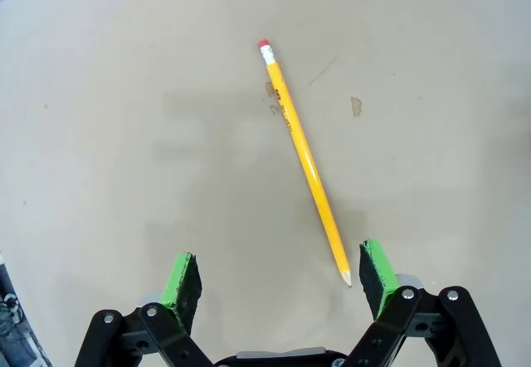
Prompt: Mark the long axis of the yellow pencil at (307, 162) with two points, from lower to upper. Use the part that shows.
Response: (349, 286) and (260, 40)

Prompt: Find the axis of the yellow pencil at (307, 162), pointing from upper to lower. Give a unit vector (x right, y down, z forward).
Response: (0.35, 0.93, 0.11)

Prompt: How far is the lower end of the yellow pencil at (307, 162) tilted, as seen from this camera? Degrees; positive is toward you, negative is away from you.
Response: -7

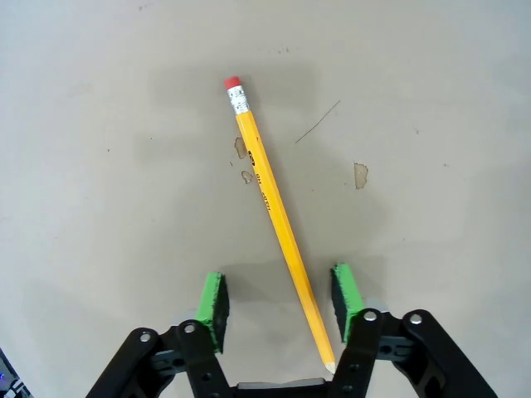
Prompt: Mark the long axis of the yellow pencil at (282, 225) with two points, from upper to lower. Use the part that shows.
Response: (230, 78) and (332, 373)

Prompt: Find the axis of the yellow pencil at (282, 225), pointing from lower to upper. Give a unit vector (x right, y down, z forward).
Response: (-0.33, -0.92, -0.20)

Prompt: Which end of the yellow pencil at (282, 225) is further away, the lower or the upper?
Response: the lower end

